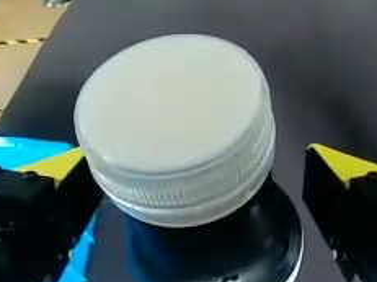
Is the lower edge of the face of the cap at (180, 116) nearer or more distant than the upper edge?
nearer

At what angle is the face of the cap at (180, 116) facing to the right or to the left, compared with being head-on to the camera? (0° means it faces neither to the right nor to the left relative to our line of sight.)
10 deg to the left

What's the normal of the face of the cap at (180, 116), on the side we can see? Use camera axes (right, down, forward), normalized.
(-0.14, -0.48, -0.86)

